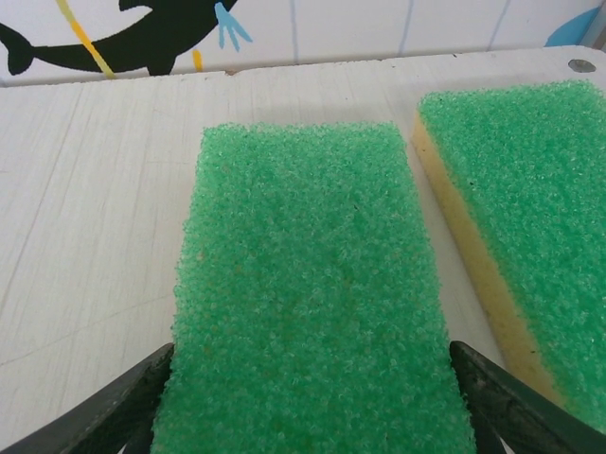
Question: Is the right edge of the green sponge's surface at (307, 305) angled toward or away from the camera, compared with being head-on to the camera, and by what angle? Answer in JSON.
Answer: {"direction": "away", "degrees": 2}

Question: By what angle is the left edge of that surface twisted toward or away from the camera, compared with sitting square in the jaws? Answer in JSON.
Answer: {"direction": "toward", "degrees": 3}

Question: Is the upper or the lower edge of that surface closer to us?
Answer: Lower.

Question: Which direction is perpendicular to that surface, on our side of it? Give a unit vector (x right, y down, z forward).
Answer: (0.02, -0.57, -0.82)

